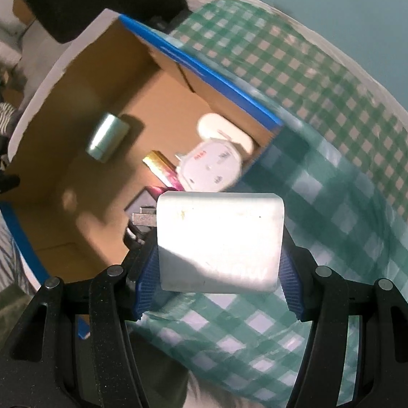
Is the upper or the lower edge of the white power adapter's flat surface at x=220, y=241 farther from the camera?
Lower.
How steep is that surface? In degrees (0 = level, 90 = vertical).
9 degrees.
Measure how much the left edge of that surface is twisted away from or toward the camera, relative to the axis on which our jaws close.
1 degree toward.
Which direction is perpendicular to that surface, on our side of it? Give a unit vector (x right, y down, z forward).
x=-0.04, y=0.13, z=-0.99
